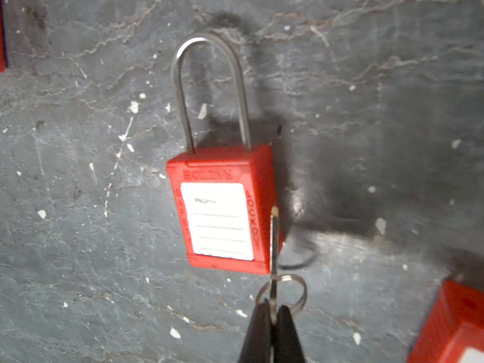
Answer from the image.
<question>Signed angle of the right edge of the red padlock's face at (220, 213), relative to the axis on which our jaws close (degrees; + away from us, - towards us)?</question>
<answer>-19</answer>
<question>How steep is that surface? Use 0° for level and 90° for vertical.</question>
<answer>1 degree.</answer>
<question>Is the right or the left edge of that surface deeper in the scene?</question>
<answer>Left.</answer>
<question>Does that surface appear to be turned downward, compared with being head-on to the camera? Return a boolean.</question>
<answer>True</answer>
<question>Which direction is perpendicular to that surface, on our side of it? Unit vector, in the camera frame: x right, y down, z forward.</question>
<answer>(-0.40, 0.38, -0.83)</answer>
